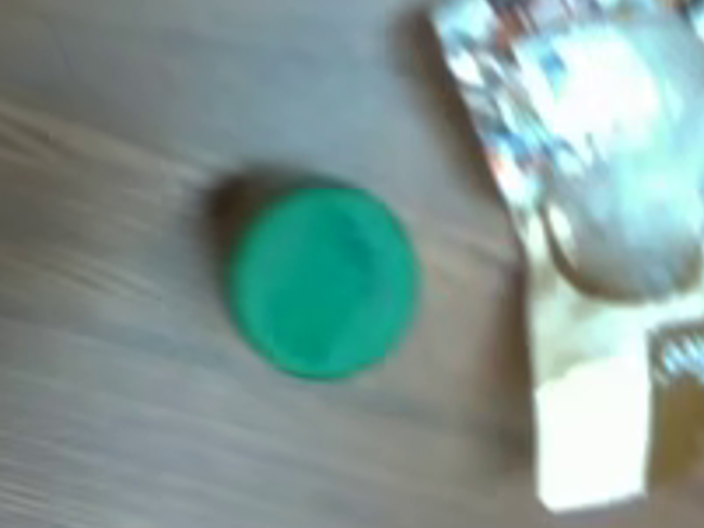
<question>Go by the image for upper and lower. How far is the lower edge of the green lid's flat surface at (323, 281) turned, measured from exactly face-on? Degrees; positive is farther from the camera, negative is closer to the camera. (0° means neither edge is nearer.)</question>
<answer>8</answer>
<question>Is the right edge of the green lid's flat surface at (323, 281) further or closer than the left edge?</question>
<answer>Further</answer>
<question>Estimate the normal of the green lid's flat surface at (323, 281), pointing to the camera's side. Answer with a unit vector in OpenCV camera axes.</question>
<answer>x=0.22, y=0.12, z=-0.97</answer>
